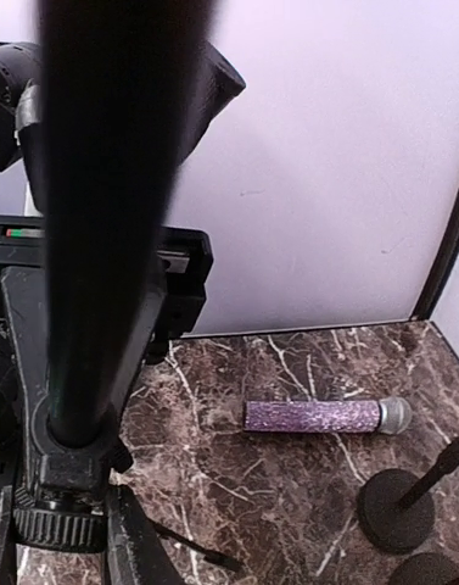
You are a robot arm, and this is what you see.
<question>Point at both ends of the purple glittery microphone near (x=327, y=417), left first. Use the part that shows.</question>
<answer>(x=244, y=416) and (x=411, y=415)</answer>
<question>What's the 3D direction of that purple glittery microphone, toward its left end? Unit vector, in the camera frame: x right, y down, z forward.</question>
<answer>x=-0.99, y=-0.03, z=-0.10</answer>
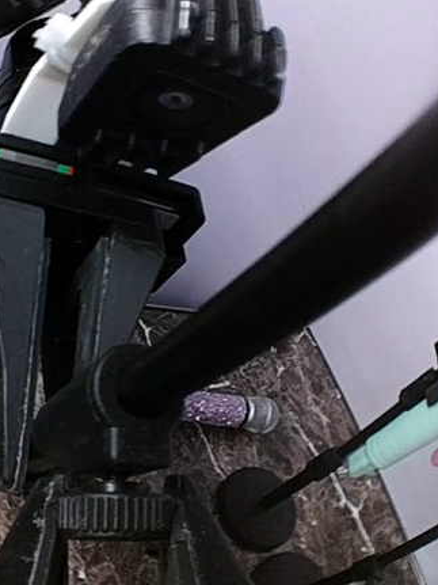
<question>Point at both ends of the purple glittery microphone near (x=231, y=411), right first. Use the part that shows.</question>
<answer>(x=279, y=418) and (x=184, y=404)</answer>
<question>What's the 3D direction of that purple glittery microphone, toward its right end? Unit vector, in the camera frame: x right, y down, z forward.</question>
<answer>x=0.90, y=0.23, z=0.38</answer>
